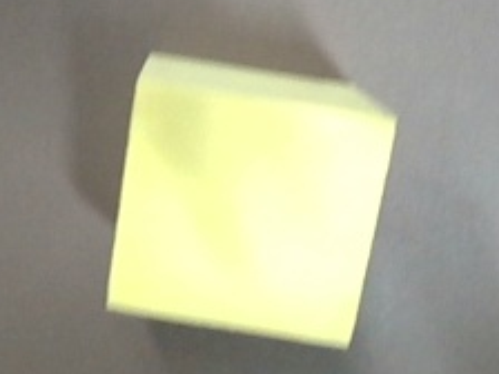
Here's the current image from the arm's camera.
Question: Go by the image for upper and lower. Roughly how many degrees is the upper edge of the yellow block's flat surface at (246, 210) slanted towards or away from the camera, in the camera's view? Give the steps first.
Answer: Normal (right, down, forward): x=0.06, y=0.24, z=-0.97
Result: Towards the camera by 16 deg

